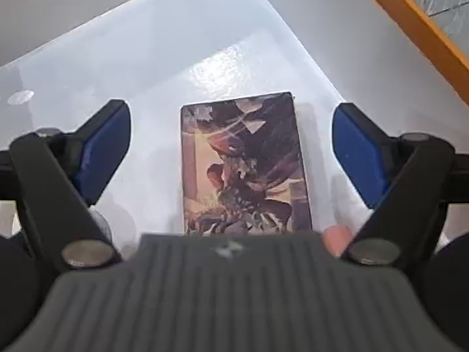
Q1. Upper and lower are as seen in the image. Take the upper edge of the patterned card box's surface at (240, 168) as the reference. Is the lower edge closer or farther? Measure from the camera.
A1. closer

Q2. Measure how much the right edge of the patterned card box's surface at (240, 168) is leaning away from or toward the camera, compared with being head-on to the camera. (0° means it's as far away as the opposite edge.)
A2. 7° toward

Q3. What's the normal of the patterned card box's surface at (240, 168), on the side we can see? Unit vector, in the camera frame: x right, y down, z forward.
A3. [-0.13, -0.29, -0.95]

